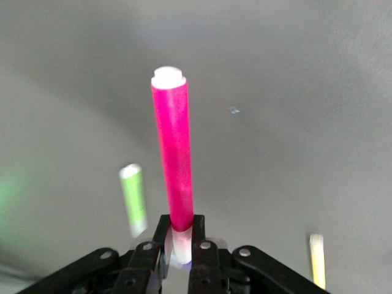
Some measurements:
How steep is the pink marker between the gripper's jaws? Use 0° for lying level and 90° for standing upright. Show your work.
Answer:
Ends: lower (186, 263); upper (165, 66)
Axis, upper to lower (right, down, forward): x=0.03, y=0.82, z=0.58
Up: x=-0.19, y=0.61, z=-0.77
Result: 3°
